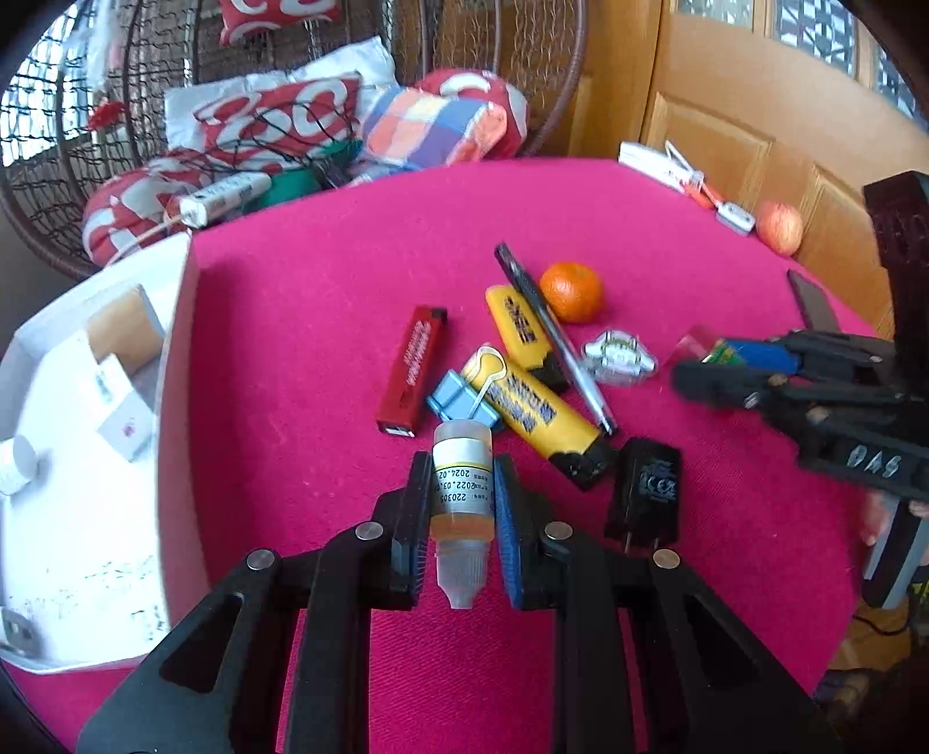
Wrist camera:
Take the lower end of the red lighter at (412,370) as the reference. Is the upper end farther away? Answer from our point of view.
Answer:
yes
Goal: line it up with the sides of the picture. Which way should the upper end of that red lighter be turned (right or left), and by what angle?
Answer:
turn it left by 16°
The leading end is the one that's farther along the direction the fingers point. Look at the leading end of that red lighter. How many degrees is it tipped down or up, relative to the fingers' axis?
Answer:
up by 36°
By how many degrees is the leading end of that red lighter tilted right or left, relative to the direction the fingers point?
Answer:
right by 10°
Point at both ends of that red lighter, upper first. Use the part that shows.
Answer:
(432,304) and (393,436)
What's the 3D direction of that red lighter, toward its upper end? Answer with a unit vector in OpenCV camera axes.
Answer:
[0.13, -0.77, 0.63]
